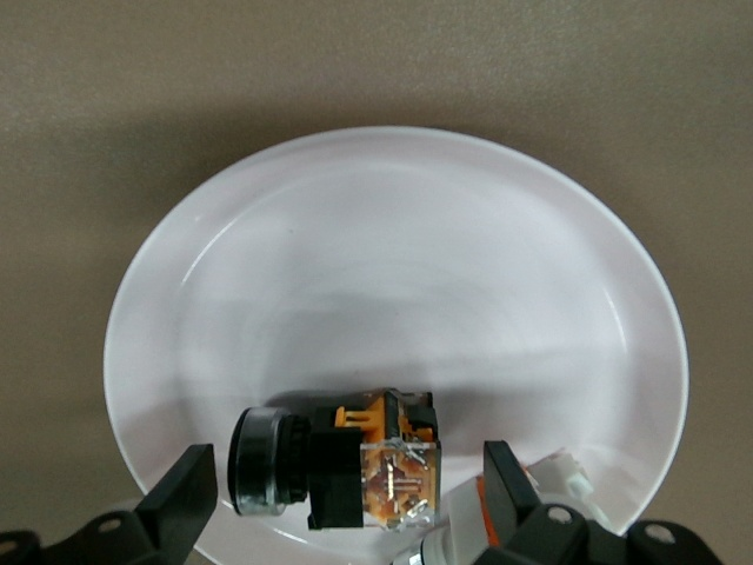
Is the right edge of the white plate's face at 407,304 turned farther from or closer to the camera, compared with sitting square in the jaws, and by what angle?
Closer by 4°
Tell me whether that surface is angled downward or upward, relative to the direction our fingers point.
Down
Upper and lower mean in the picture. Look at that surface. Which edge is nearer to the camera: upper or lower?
Upper
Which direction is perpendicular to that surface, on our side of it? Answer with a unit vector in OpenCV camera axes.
[-0.05, 0.38, -0.92]
